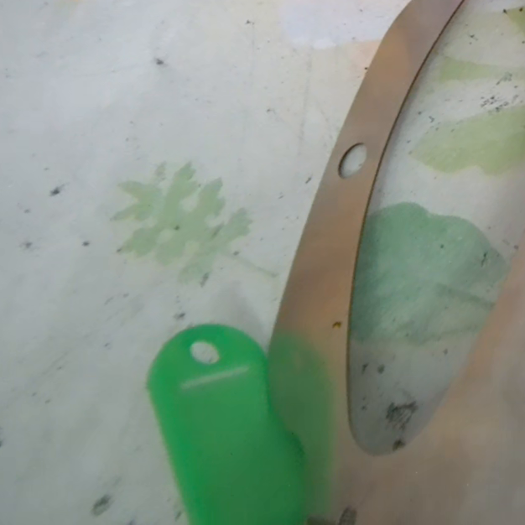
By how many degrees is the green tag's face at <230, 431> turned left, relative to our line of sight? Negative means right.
-25

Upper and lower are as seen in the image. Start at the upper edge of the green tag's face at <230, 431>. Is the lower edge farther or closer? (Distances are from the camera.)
Closer

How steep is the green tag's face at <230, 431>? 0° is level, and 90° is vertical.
56°

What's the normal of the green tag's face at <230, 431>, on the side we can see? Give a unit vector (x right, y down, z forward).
[0.42, -0.53, -0.73]

